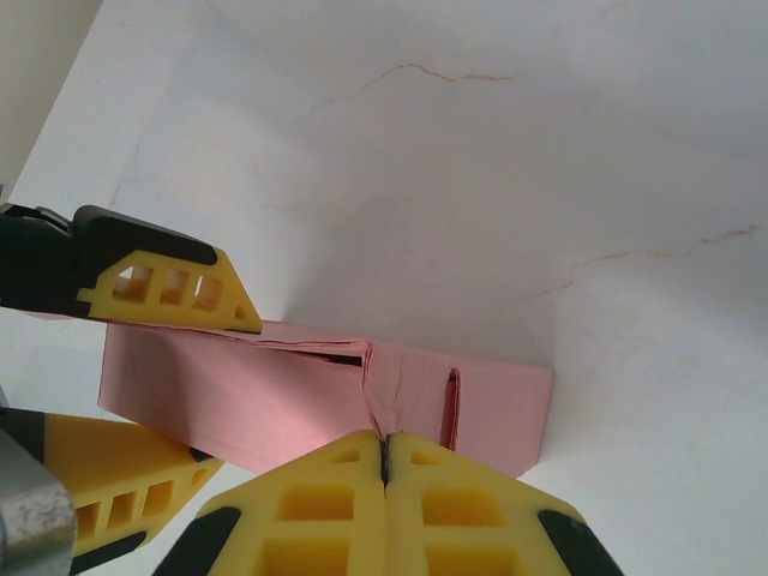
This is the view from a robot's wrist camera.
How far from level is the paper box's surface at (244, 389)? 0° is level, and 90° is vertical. 14 degrees.
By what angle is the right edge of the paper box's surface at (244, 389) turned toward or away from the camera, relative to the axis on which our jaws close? Toward the camera by 32 degrees.
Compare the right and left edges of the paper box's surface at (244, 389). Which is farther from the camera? The left edge.
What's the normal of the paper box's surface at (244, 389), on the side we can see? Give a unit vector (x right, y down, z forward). (-0.54, 0.06, -0.84)
